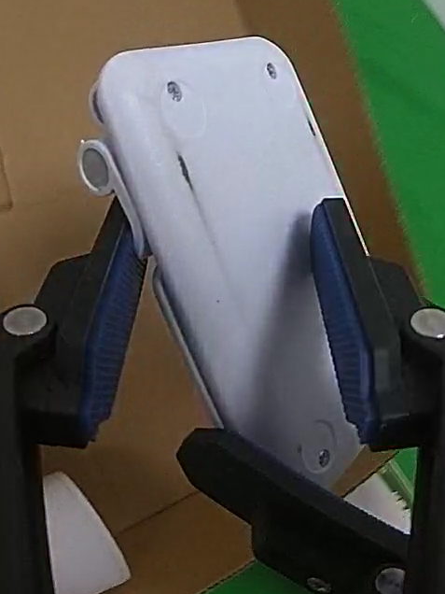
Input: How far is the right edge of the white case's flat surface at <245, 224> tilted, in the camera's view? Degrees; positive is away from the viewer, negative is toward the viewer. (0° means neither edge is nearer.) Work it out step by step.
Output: Normal (right, down, forward): (0.61, -0.09, -0.79)
Result: 40
